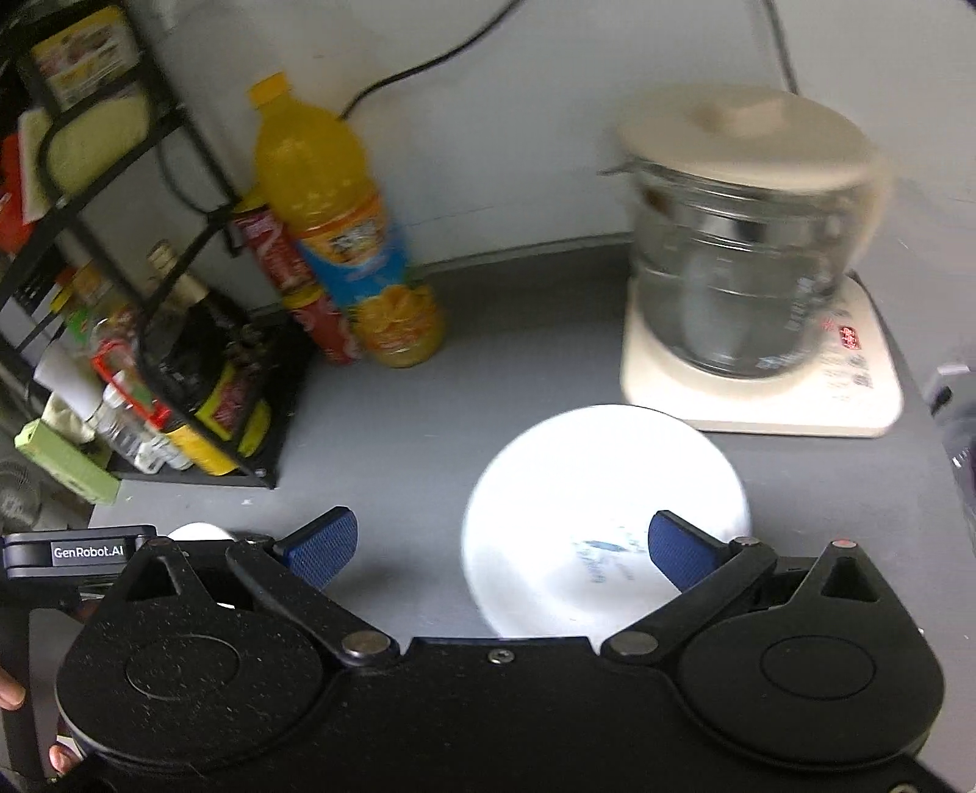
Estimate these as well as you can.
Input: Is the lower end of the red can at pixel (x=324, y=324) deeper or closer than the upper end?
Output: Deeper
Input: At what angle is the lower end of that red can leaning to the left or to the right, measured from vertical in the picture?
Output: To the right by 35°
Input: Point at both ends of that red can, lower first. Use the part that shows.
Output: (x=352, y=363) and (x=297, y=286)
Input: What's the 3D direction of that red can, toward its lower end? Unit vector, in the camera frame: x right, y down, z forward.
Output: x=0.29, y=0.61, z=0.74
